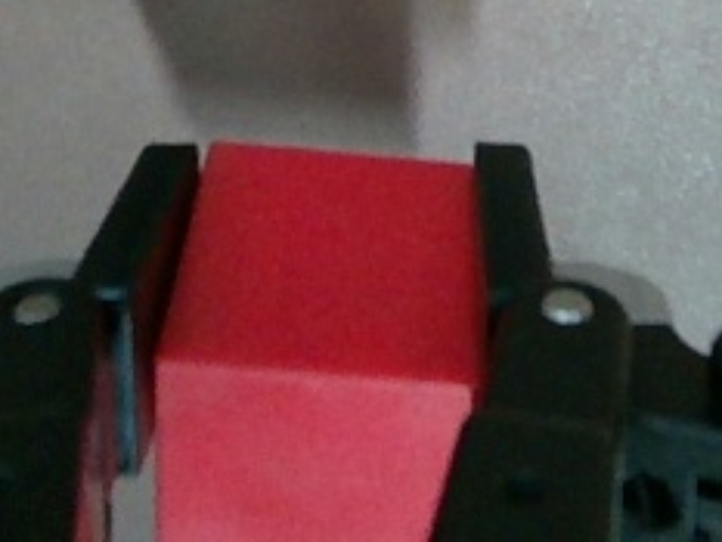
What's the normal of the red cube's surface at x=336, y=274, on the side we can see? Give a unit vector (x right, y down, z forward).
x=0.04, y=-0.71, z=-0.71
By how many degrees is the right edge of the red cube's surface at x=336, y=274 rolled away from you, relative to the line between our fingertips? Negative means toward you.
5
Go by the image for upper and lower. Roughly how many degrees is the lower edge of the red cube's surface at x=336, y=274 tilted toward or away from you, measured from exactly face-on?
45 degrees toward
